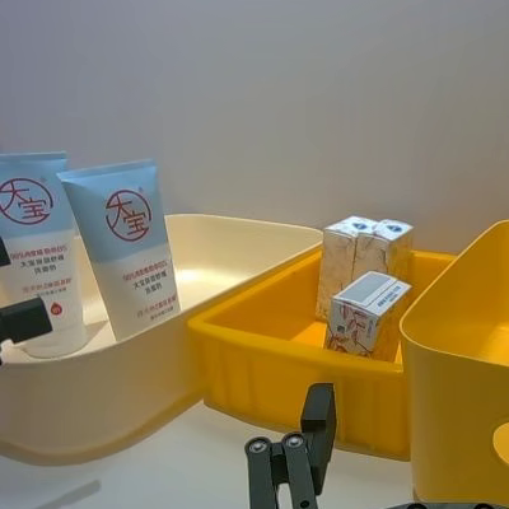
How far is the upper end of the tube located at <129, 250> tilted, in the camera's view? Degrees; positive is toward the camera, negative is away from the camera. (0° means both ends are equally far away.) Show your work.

Ends: upper <110, 162>; lower <147, 334>
Axis, lower to upper (right, down, forward): x=-0.14, y=-0.98, z=-0.13
Result: 6

